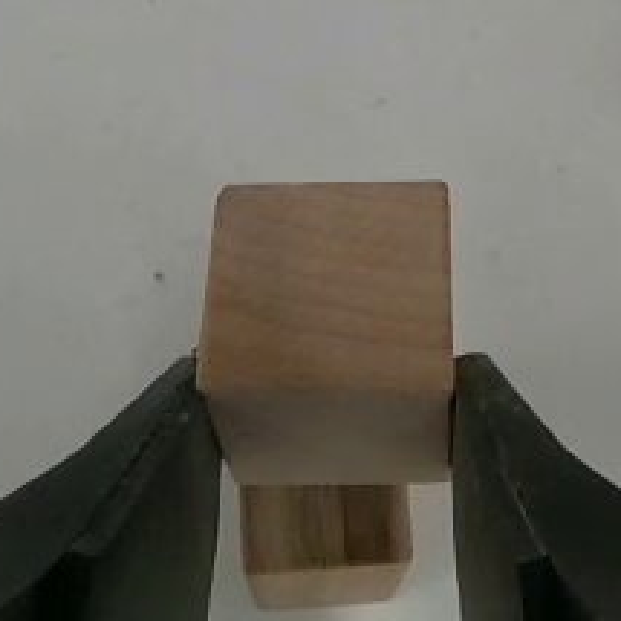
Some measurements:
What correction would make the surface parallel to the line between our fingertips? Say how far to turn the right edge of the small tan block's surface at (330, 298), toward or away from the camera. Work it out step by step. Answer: Normal (right, down, forward): (-0.10, -0.46, -0.88)
Line between the fingertips: (1.00, -0.01, -0.07)
Result: turn it away from the camera by 2 degrees
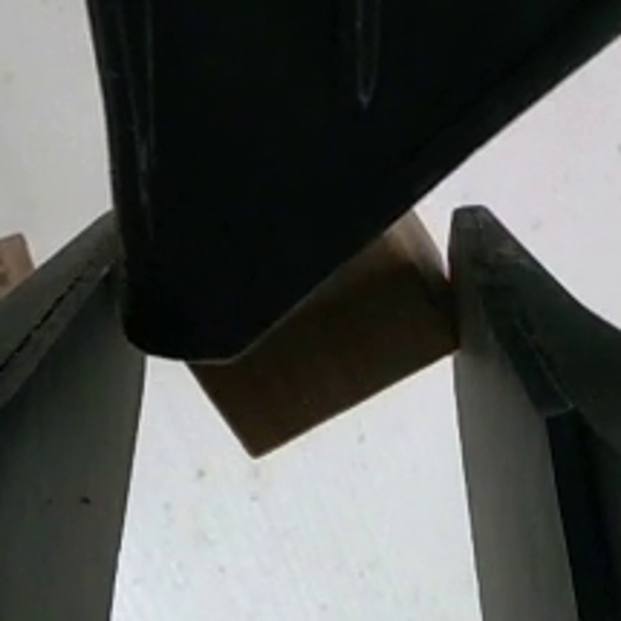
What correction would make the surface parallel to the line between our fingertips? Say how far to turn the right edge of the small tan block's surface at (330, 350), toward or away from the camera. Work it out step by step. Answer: Normal (right, down, forward): (-0.02, 0.46, -0.89)
Line between the fingertips: (1.00, -0.01, -0.04)
Result: 0 degrees
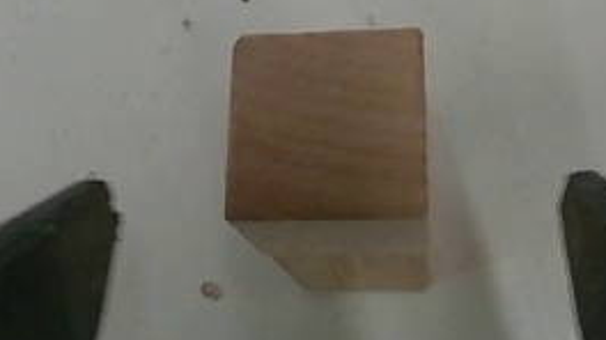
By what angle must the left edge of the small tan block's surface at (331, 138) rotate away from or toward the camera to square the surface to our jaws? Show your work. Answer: Normal (right, down, forward): (-0.14, -0.26, -0.95)
Line between the fingertips: (1.00, -0.01, -0.08)
Result: turn it toward the camera by 3 degrees
